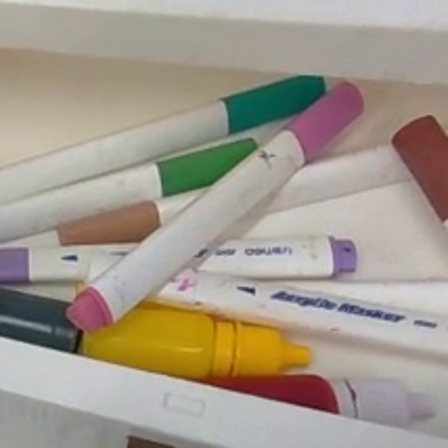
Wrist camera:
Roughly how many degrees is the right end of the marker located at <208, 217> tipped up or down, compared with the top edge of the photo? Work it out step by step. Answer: Ends: right <361, 93>; left <76, 325>
Result: up by 39 degrees
